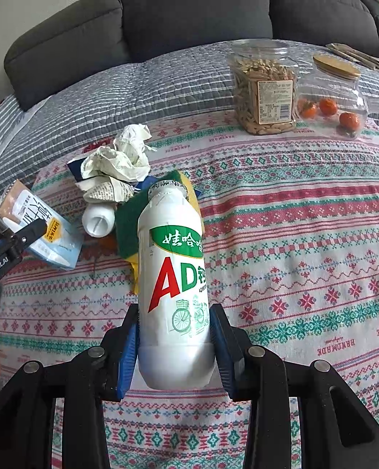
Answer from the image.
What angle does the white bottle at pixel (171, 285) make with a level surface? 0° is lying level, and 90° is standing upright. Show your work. Ends: lower (177, 389); upper (167, 180)
Axis, upper to lower (right, down, forward): x=0.08, y=0.89, z=-0.45
Up: x=-0.21, y=-0.52, z=-0.83
Result: 6°.
